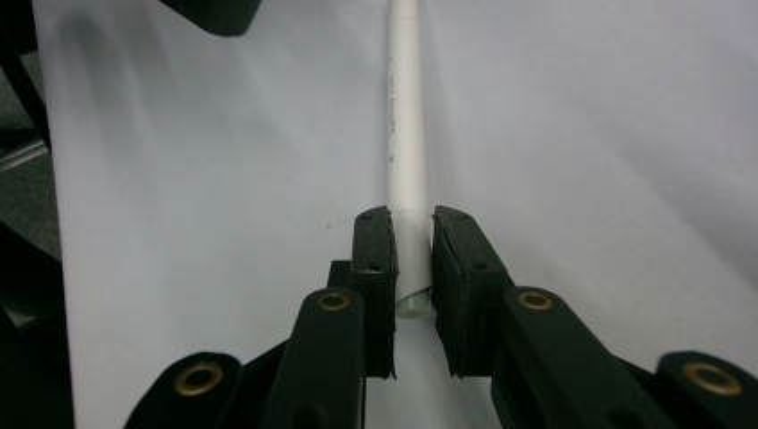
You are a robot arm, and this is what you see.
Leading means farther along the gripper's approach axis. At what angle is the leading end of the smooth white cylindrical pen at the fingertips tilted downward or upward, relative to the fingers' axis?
43° up
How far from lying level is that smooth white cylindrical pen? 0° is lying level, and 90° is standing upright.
3°
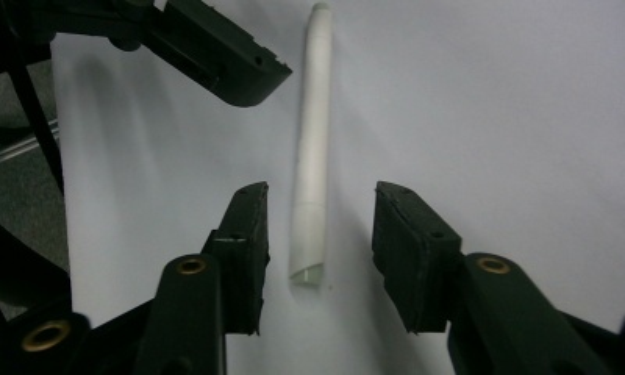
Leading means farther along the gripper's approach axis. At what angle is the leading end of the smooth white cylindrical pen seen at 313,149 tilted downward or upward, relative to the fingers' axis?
48° up
